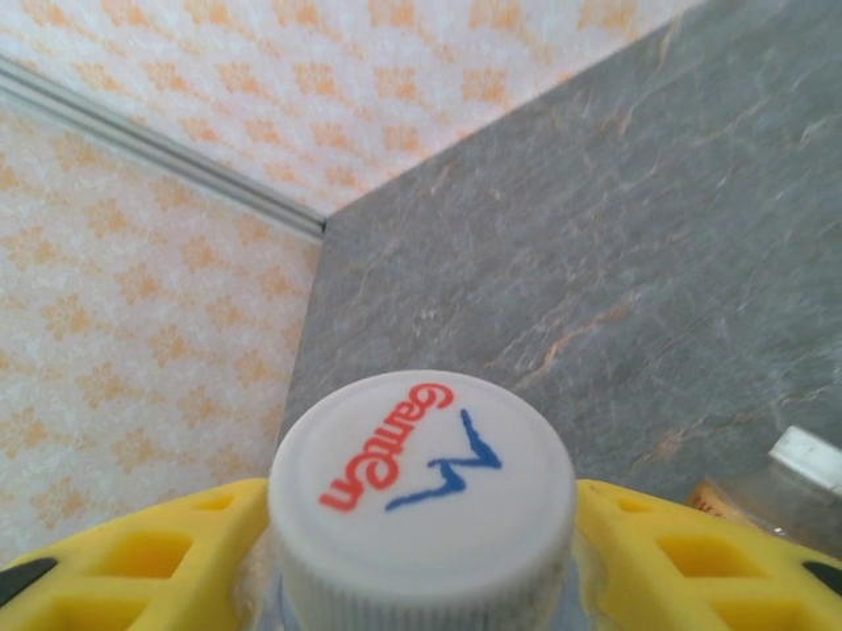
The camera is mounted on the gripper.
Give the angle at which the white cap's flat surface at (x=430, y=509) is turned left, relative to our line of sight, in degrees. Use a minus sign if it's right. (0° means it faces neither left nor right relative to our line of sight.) 0
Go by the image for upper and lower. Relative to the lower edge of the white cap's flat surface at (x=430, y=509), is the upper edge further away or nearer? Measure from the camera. further away
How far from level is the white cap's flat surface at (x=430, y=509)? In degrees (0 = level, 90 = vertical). 54 degrees
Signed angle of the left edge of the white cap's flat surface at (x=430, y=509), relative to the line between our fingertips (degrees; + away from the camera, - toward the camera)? 0
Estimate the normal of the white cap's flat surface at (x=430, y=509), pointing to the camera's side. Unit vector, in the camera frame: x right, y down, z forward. [-0.01, -0.83, -0.56]
